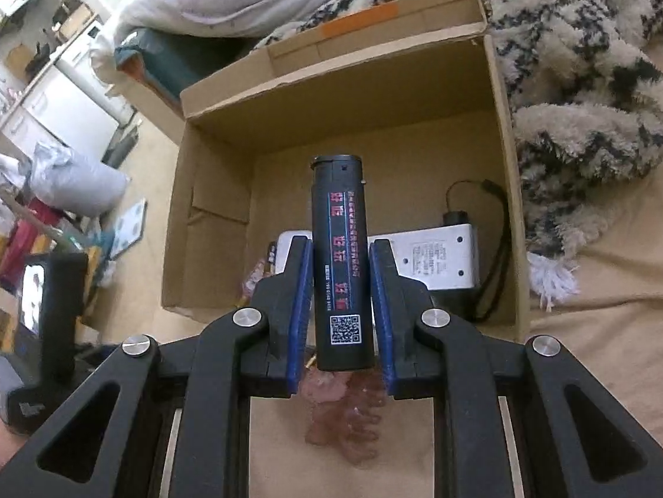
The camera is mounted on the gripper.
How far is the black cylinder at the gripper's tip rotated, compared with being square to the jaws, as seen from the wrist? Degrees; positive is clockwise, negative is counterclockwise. -4
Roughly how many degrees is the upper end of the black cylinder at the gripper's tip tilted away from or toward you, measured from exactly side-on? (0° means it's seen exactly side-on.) 12 degrees away
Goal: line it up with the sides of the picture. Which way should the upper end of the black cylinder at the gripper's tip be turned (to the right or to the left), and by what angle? Turn it 3 degrees right
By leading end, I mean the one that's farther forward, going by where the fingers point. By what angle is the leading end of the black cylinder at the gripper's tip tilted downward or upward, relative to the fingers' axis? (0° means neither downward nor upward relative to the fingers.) 47 degrees up
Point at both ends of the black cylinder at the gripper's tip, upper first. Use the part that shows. (336, 155) and (347, 372)
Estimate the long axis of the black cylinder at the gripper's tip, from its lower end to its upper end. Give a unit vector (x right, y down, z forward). [-0.04, -0.97, 0.24]
